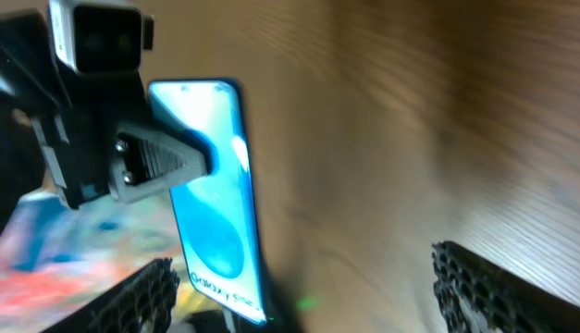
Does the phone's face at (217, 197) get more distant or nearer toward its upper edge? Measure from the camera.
Nearer
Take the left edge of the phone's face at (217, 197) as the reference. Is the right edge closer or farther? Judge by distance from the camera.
Closer
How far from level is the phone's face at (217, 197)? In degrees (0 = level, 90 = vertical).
27 degrees
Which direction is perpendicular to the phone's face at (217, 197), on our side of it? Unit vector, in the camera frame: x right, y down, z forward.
(-0.56, 0.32, -0.77)
